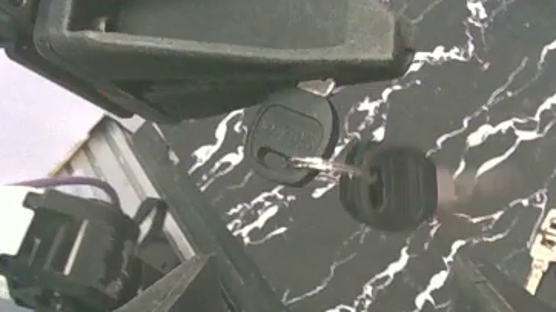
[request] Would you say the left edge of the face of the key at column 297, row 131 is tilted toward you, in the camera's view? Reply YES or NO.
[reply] NO
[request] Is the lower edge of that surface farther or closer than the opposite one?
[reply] closer
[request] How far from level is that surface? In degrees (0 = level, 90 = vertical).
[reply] 27°
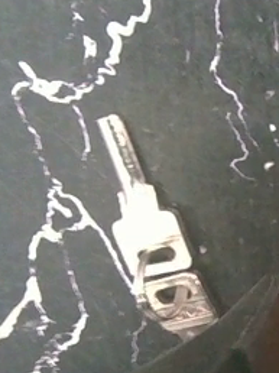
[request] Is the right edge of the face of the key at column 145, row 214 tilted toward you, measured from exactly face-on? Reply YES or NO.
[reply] YES
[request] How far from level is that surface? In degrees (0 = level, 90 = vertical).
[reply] 6°
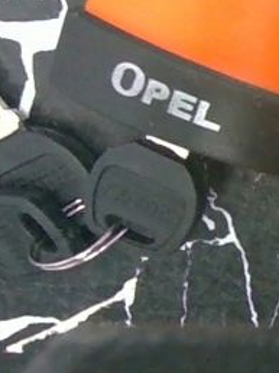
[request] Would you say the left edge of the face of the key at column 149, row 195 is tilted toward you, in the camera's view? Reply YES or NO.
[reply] NO
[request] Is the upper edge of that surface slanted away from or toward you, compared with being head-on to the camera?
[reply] toward me
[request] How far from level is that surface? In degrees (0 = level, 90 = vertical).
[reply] 7°
